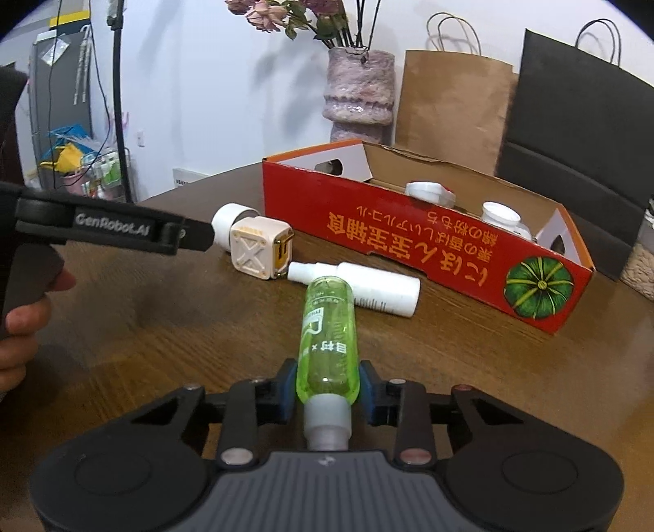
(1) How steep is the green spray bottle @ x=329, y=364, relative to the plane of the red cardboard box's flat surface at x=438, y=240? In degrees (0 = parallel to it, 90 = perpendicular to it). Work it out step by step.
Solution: Ends: lower x=324, y=450; upper x=334, y=276
Axis, upper to lower (right, down, forward): [-0.05, 0.46, -0.89]
Other normal: [-0.54, 0.48, -0.69]
Result: 59°
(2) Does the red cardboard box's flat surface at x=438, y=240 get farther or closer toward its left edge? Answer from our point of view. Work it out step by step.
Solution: Normal (right, down, forward): [-0.54, 0.48, -0.69]
Result: farther
